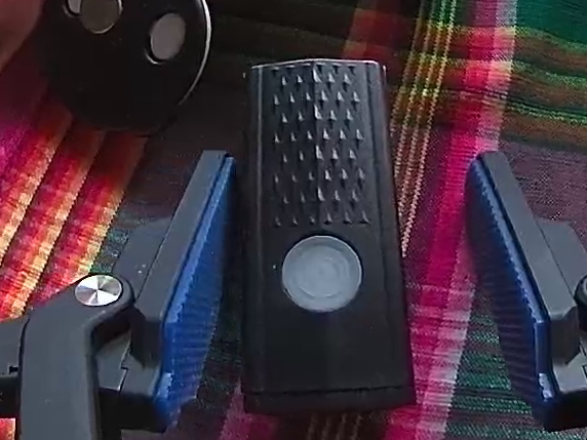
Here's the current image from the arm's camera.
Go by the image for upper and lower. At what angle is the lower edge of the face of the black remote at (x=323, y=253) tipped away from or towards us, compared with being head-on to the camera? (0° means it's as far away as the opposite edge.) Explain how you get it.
Normal (right, down, forward): (-0.10, -0.32, -0.94)
Result: 16° towards us.

